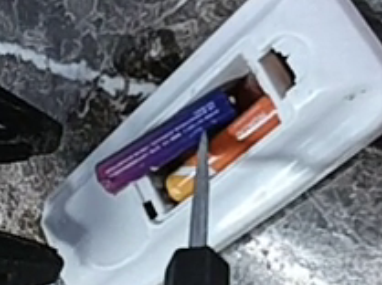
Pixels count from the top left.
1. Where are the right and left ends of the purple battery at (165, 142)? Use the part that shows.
(231, 100) and (100, 183)
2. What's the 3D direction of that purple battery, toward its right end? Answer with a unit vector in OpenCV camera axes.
[0.80, -0.50, -0.32]
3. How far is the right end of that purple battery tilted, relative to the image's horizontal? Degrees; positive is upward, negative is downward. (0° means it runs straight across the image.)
32
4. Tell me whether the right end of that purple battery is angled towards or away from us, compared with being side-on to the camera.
Towards.
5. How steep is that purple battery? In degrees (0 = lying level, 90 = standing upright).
15°.
